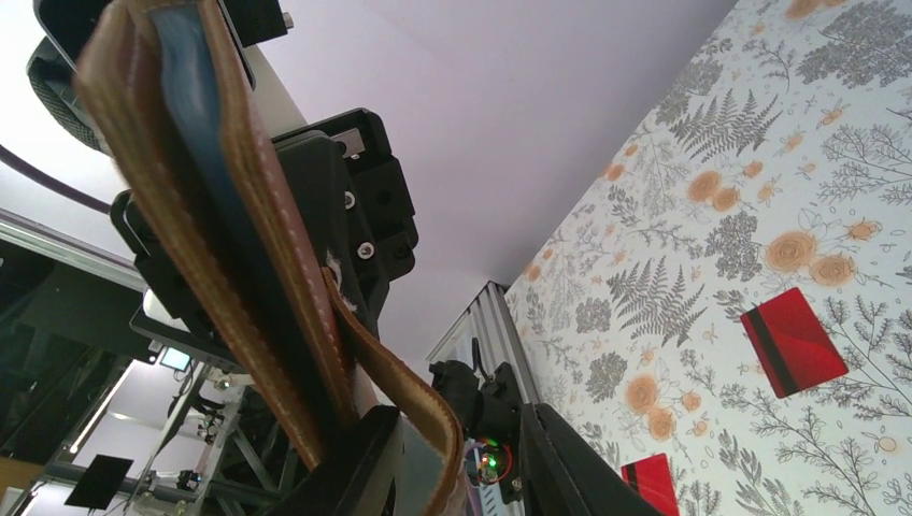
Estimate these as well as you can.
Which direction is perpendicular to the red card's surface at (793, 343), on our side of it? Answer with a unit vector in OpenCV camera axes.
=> (-0.82, -0.44, -0.36)
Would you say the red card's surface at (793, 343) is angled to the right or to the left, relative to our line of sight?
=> Left.
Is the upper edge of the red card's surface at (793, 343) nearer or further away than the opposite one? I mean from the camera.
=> Further away.
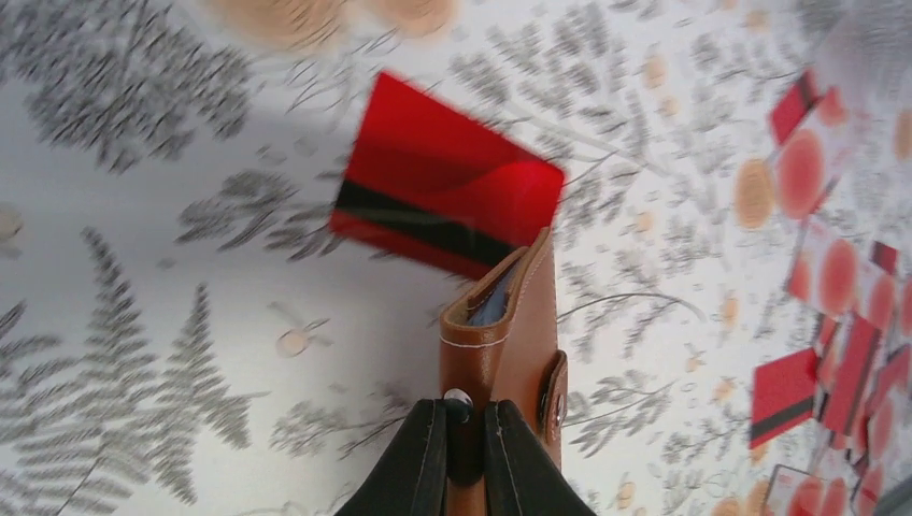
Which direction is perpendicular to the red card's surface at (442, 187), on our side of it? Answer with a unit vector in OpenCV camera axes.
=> (0.50, 0.11, -0.86)
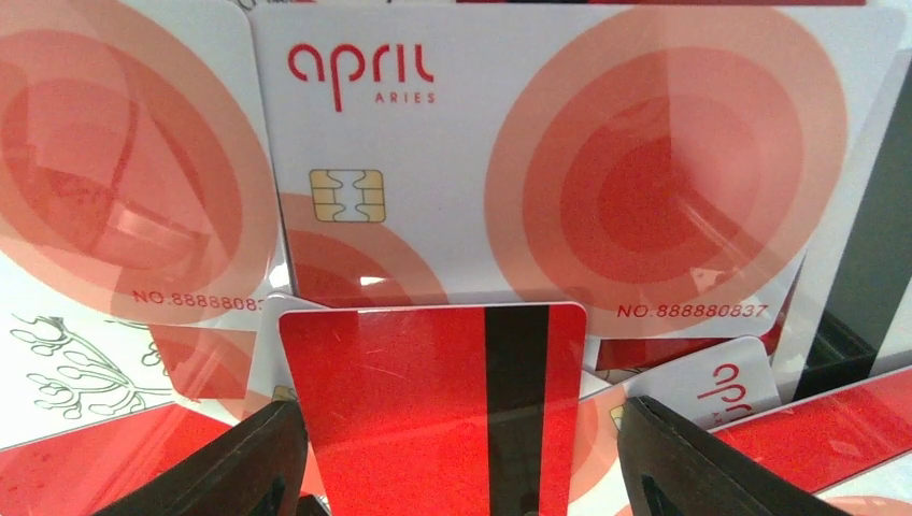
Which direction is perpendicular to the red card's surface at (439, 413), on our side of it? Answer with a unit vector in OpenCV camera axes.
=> (-0.01, 0.47, -0.88)
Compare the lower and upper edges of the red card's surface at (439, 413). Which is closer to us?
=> Upper.
